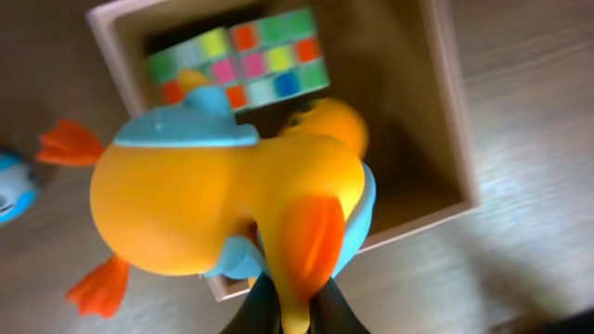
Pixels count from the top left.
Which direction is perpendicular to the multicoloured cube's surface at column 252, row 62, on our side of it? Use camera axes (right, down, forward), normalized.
(0.11, 0.18, -0.98)
